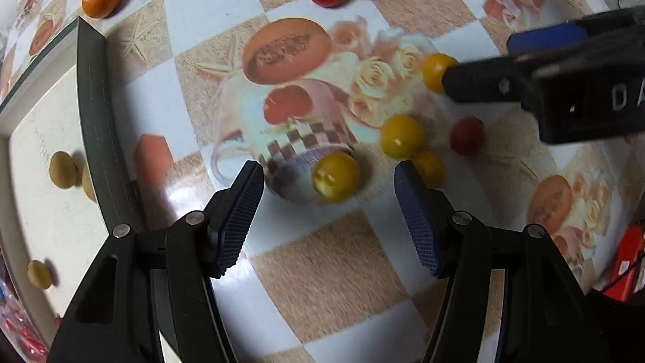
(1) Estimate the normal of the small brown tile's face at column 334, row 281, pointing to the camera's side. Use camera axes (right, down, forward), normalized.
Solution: x=0.00, y=0.00, z=-1.00
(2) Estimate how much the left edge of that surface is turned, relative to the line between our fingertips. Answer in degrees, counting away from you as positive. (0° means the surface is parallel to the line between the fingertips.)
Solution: 0
